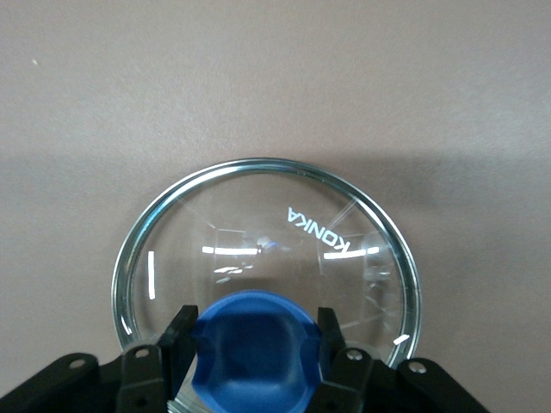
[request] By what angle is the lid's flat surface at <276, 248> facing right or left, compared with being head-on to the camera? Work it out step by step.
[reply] Normal (right, down, forward): x=-0.03, y=0.12, z=-0.99
Result: Left by 2 degrees
